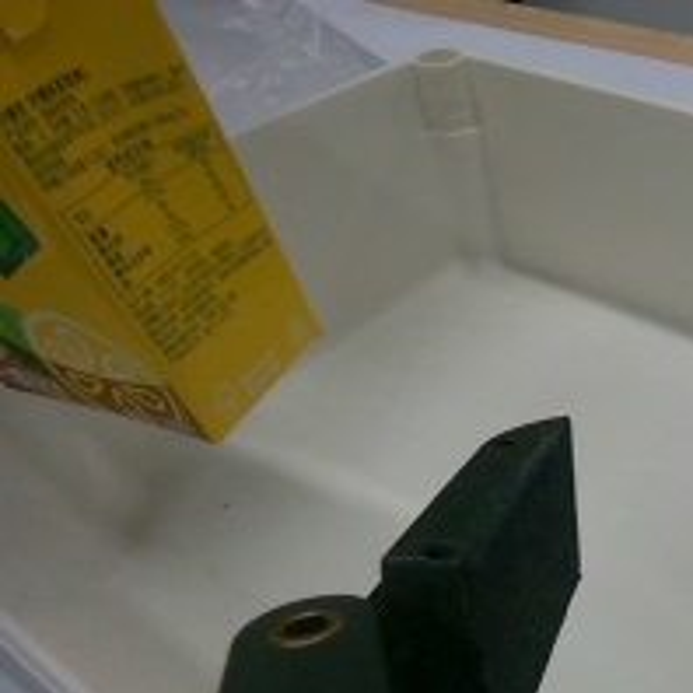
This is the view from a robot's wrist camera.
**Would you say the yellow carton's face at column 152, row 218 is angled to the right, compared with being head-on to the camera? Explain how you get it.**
Normal (right, down, forward): (0.67, 0.15, -0.73)
Result: Yes

